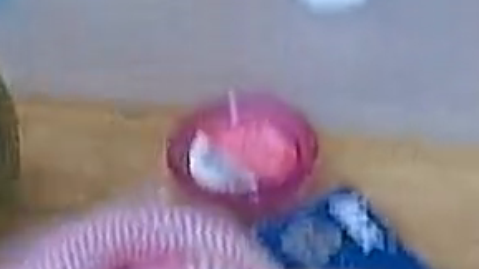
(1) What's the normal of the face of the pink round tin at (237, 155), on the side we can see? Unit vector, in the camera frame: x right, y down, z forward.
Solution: [-0.11, -0.69, -0.71]
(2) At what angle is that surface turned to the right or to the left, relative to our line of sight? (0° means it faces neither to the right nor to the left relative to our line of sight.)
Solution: Left by 9 deg
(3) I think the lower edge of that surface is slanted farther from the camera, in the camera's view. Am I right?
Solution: No
